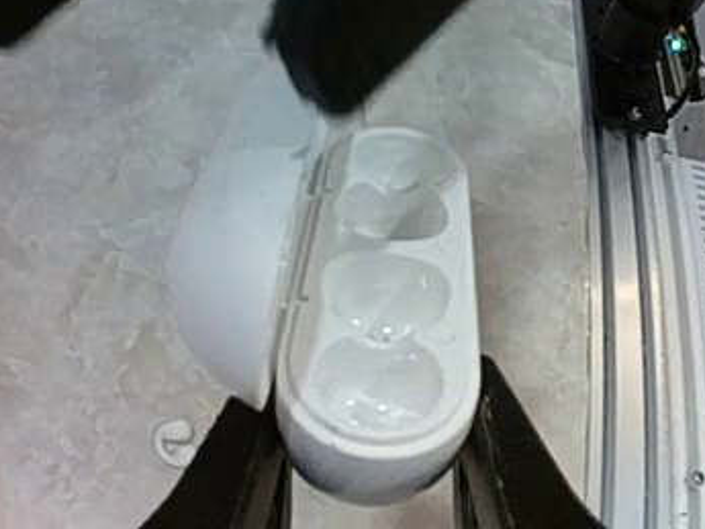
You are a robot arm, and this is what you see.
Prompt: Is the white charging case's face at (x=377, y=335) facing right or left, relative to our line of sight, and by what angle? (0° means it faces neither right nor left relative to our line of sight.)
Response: 8 deg right

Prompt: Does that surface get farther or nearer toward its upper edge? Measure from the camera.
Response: Farther

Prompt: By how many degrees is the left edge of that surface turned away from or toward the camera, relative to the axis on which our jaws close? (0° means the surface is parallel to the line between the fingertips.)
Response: 6 deg toward the camera

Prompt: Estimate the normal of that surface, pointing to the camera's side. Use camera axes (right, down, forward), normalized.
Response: x=0.09, y=-0.59, z=-0.80

